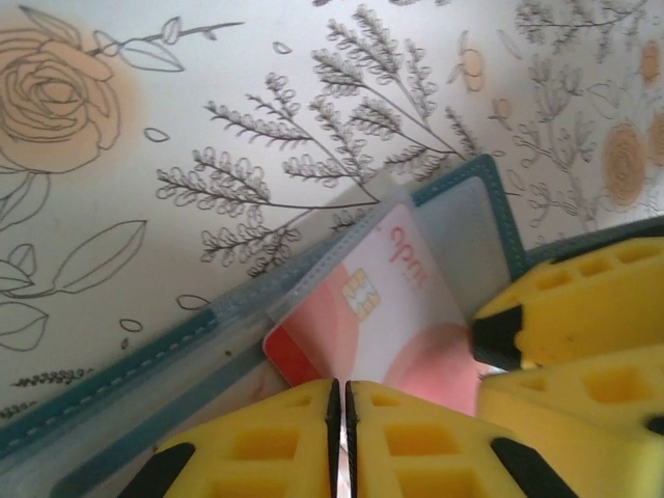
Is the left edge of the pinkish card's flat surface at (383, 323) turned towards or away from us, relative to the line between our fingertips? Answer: Towards.
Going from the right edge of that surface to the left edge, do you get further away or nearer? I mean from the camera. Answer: Nearer.
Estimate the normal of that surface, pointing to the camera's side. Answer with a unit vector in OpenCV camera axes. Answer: (0.59, -0.04, -0.81)
